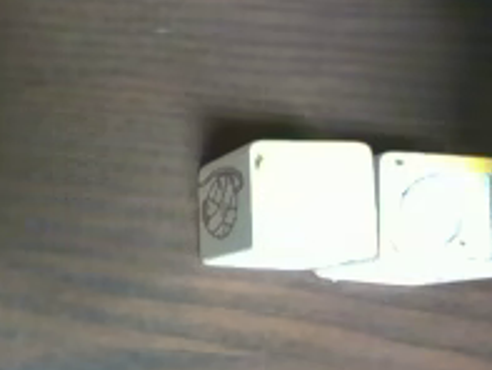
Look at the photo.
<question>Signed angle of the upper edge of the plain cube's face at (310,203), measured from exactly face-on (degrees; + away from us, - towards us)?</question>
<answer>10</answer>
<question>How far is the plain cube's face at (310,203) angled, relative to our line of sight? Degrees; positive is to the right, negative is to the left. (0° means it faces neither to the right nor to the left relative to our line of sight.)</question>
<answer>30</answer>
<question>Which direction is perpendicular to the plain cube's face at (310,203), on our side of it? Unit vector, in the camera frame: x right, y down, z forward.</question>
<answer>x=0.44, y=-0.18, z=-0.88</answer>
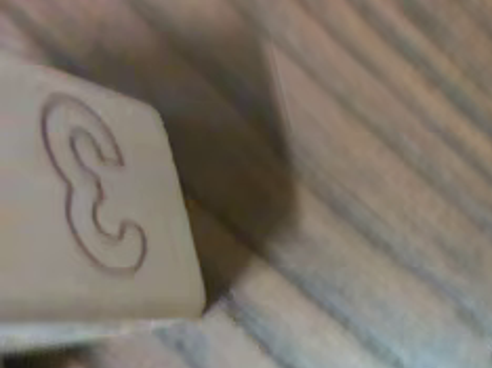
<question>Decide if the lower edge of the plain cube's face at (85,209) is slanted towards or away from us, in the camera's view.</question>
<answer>towards</answer>
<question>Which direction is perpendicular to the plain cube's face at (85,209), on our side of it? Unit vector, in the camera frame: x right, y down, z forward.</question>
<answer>x=0.83, y=-0.22, z=-0.51</answer>
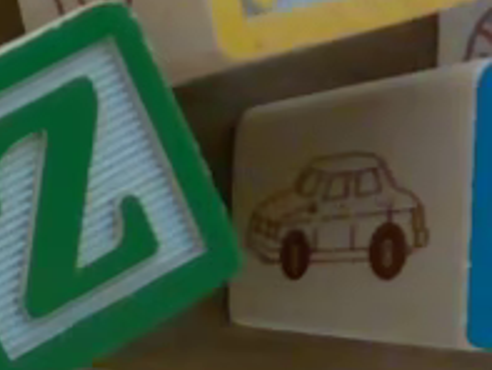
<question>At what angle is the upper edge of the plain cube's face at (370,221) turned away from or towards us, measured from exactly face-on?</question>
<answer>2 degrees away</answer>
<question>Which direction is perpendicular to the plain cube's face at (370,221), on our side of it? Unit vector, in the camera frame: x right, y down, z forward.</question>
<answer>x=-0.74, y=-0.04, z=-0.67</answer>
